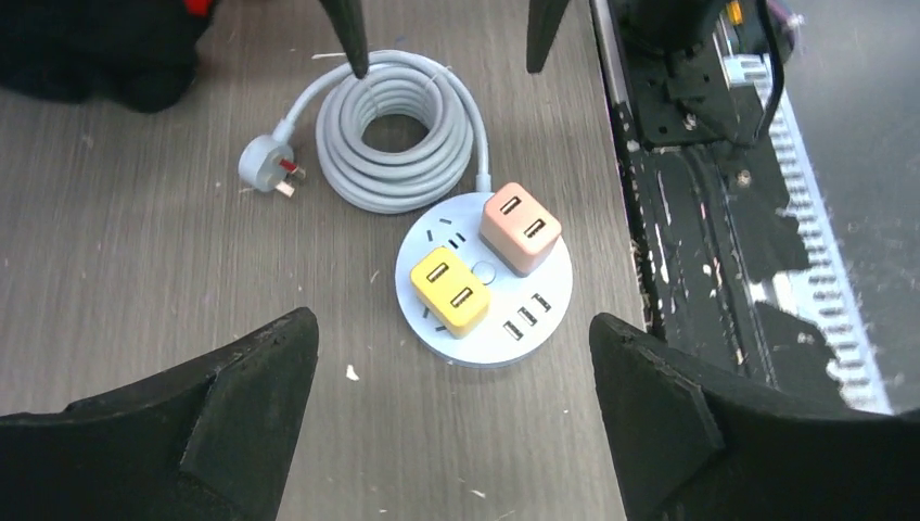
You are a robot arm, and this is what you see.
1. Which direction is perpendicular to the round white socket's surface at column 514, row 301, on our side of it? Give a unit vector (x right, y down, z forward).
[0.00, -0.29, -0.96]
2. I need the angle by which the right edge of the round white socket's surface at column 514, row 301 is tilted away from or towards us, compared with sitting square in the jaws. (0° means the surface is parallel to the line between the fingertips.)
0 degrees
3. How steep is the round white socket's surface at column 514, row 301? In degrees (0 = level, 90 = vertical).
2 degrees
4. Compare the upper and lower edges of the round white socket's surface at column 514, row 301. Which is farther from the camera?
the upper edge
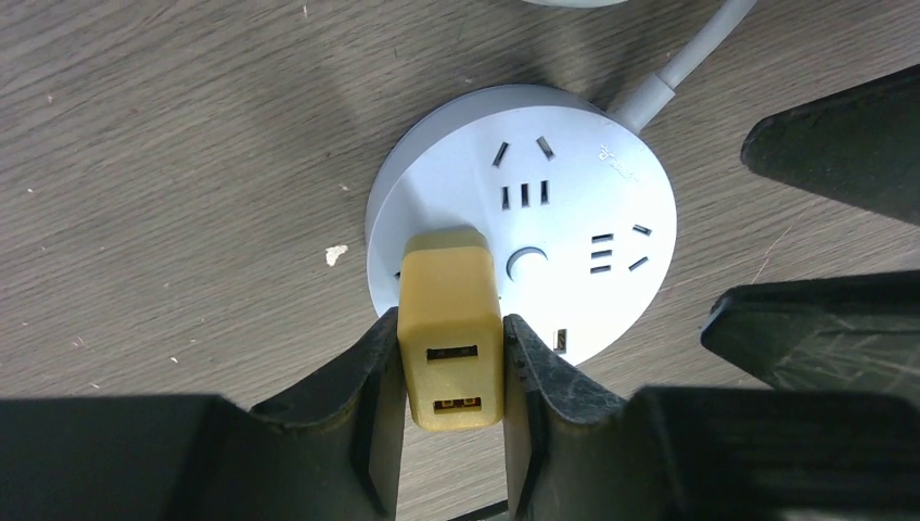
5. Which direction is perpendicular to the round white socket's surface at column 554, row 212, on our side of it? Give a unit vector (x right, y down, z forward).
[0.13, 0.48, -0.87]
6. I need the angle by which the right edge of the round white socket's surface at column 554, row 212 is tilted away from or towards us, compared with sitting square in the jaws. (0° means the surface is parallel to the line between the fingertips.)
7 degrees away from us
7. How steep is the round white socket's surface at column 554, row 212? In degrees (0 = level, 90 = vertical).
2 degrees
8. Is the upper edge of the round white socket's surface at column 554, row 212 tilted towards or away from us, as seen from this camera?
towards us
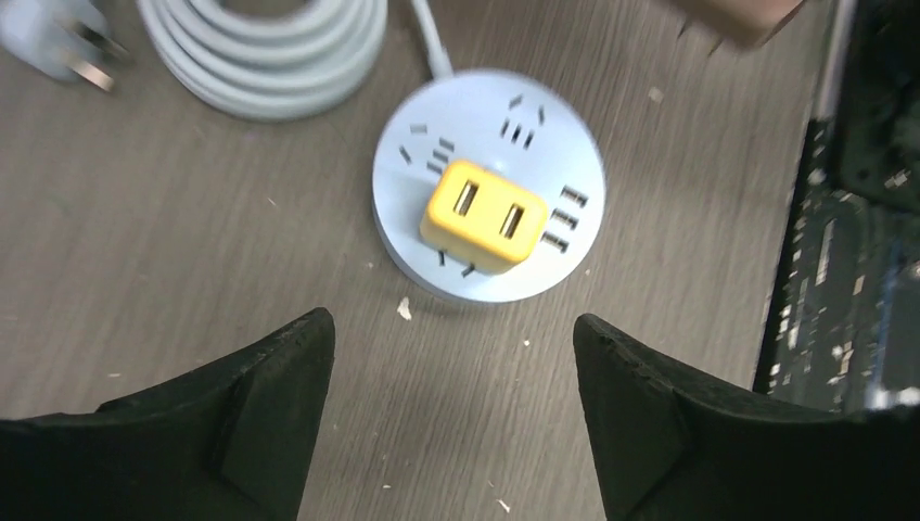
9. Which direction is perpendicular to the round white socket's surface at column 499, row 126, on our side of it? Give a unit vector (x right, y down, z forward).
[0.15, -0.14, -0.98]
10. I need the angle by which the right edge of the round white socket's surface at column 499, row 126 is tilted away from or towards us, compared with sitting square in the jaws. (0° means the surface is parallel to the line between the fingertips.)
9 degrees away from us
